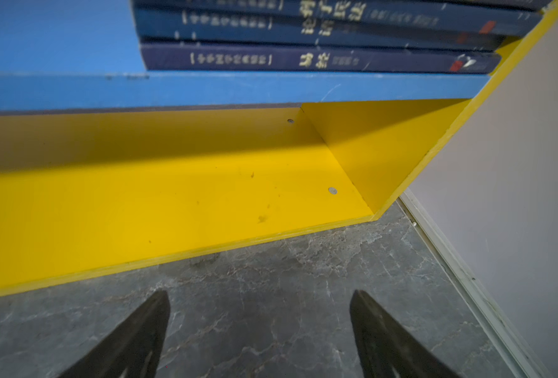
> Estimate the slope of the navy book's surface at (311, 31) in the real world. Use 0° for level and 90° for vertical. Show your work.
Normal (right, down, forward): x=0.36, y=0.74, z=-0.57
Up: x=0.20, y=-0.59, z=-0.78
Result: 86°
